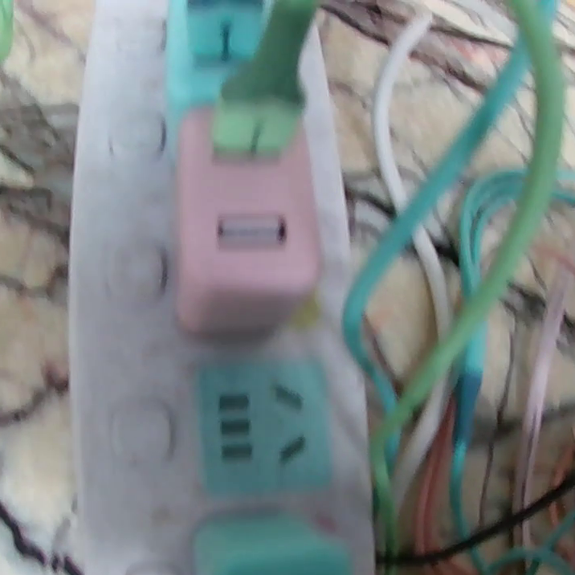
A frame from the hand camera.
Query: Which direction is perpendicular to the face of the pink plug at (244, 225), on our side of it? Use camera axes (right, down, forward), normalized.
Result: [0.16, -0.22, -0.96]
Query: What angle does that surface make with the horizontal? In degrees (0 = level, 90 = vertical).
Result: 4 deg
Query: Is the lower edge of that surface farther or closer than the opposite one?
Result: closer
